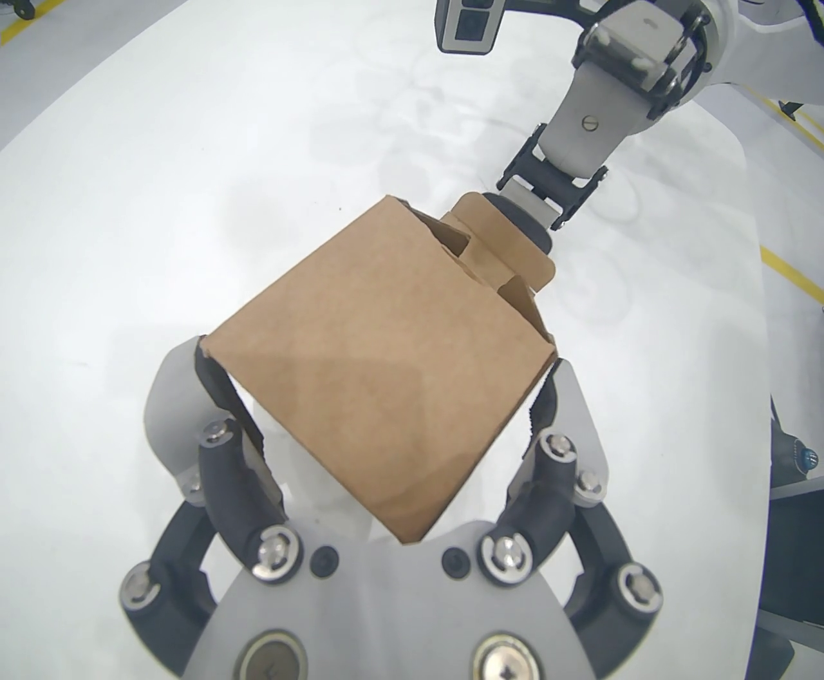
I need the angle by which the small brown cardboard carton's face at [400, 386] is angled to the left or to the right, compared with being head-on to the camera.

right by 12°

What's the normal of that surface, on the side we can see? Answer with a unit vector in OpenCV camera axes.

[0.25, -0.17, -0.95]

